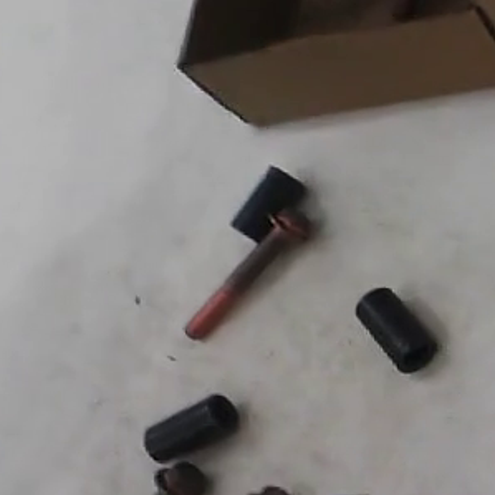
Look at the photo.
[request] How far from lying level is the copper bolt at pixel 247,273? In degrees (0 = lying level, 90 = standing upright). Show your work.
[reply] Ends: lower 190,337; upper 301,213
Axis, upper to lower (right, down, forward): x=-0.64, y=0.75, z=0.17
Up: x=-0.60, y=-0.39, z=-0.70
Result: 2 degrees
